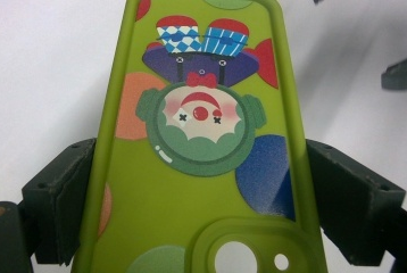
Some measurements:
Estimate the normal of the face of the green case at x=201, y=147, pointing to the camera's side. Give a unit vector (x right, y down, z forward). [0.09, -0.39, -0.92]
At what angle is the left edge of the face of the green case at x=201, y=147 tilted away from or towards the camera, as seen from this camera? towards the camera by 5 deg
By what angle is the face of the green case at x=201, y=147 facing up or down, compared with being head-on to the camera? up by 21 deg
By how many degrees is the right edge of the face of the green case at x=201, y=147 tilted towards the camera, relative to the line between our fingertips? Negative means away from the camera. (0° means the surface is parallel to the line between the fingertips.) 1
